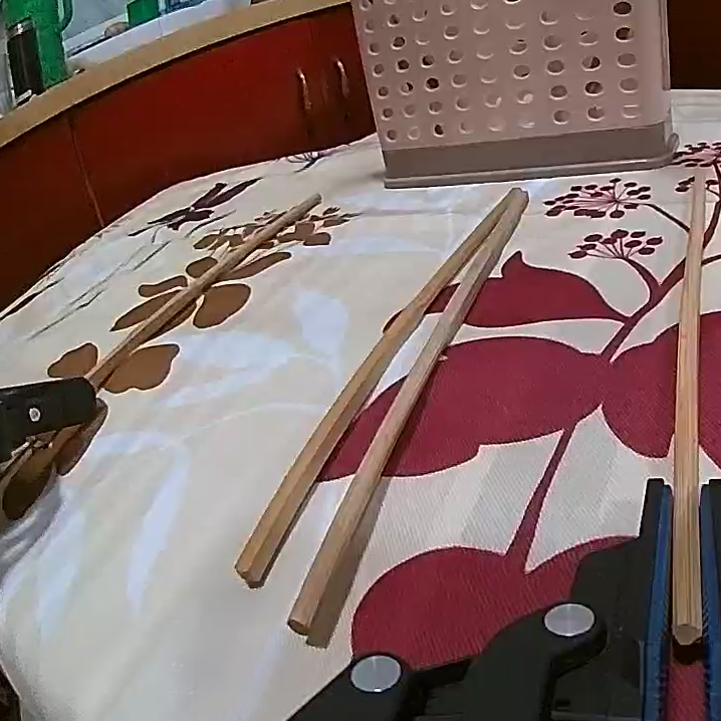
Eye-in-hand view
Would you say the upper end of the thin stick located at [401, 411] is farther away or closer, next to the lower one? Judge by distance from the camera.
farther away
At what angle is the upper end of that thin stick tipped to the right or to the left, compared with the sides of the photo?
right by 27°
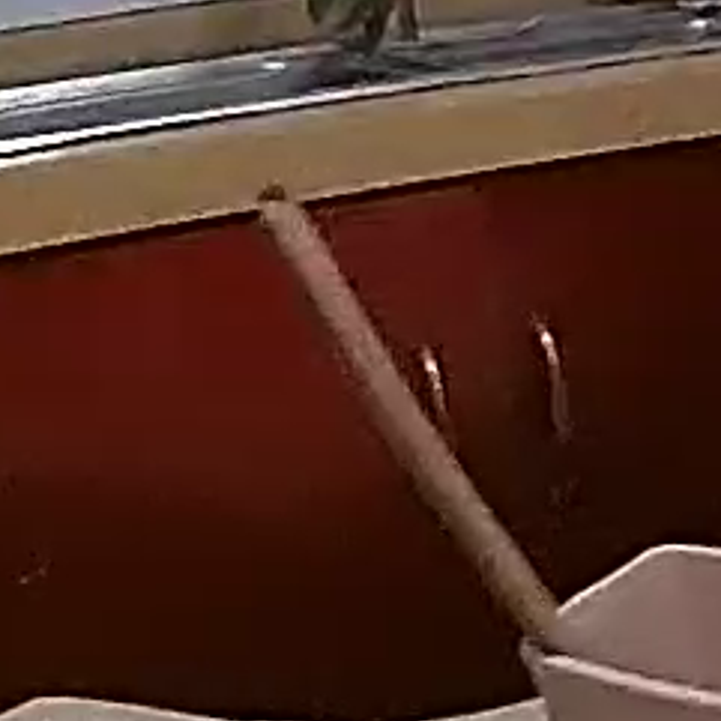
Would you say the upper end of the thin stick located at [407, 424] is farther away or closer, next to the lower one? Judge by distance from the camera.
closer
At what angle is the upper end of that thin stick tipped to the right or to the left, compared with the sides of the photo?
left by 32°
